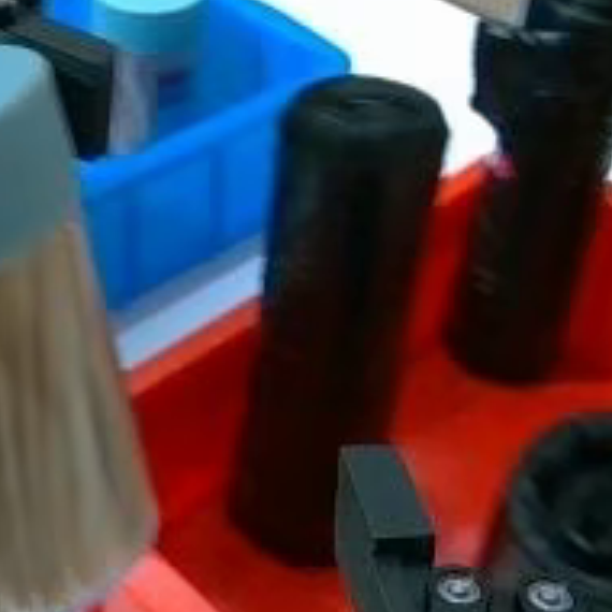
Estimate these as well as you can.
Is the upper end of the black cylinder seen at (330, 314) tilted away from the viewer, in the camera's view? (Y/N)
N
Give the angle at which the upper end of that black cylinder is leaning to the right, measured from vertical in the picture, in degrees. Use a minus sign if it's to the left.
13
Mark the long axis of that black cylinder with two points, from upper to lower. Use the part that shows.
(384, 80) and (273, 557)
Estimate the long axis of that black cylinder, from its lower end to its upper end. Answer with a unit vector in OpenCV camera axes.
x=0.17, y=-0.75, z=-0.64
